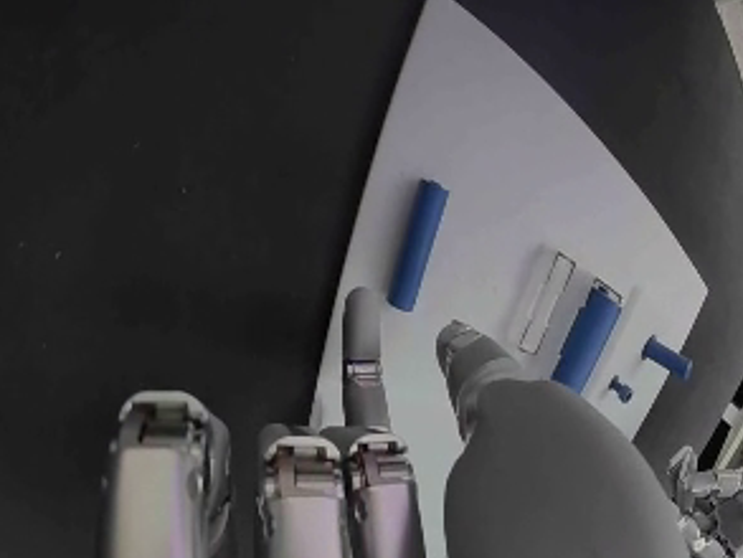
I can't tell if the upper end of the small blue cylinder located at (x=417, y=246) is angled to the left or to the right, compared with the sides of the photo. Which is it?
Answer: to the right
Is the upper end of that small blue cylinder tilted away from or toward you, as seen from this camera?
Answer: toward me
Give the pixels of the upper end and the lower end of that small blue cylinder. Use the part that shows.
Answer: (x=436, y=183) and (x=399, y=309)
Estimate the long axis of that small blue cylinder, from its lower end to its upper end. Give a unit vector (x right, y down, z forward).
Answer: [0.30, -0.92, -0.25]
